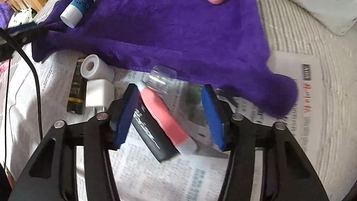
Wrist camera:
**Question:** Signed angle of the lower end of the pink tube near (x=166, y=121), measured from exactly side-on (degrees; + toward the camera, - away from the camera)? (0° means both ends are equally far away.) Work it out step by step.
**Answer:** Ends: lower (x=192, y=154); upper (x=143, y=87)
Axis, upper to lower (right, down, forward): x=0.58, y=0.78, z=-0.23
Result: 10

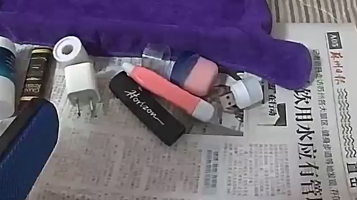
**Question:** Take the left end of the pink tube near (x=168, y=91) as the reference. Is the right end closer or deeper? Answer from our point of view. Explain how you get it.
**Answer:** Ends: right (x=213, y=116); left (x=123, y=64)
Axis, left to right (right, down, forward): x=0.84, y=0.49, z=-0.24
Result: Closer

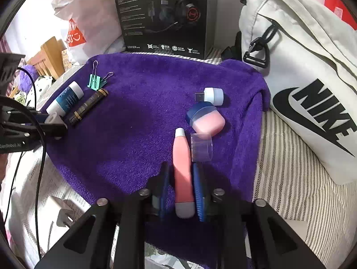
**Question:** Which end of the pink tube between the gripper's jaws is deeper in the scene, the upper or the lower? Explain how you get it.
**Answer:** Ends: upper (x=179, y=128); lower (x=185, y=218)
Axis, lower to upper (right, down, forward): x=-0.05, y=-0.82, z=0.57
Result: Upper

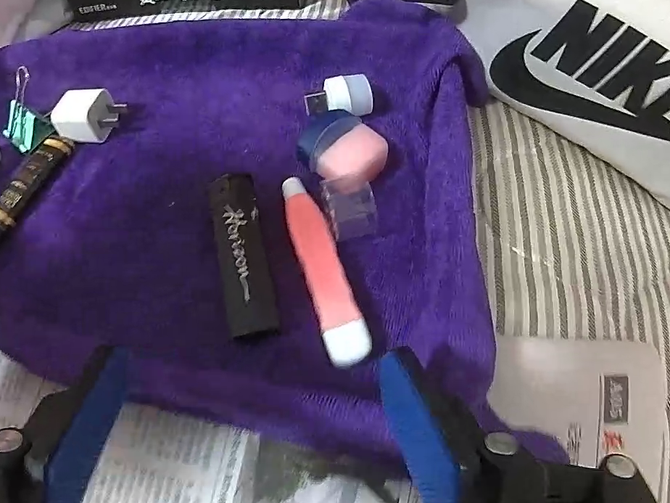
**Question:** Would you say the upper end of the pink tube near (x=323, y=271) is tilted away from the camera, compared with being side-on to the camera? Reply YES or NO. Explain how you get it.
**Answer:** Ends: upper (x=288, y=178); lower (x=356, y=363)
Axis, lower to upper (right, down, forward): x=-0.32, y=-0.81, z=0.49
Result: YES

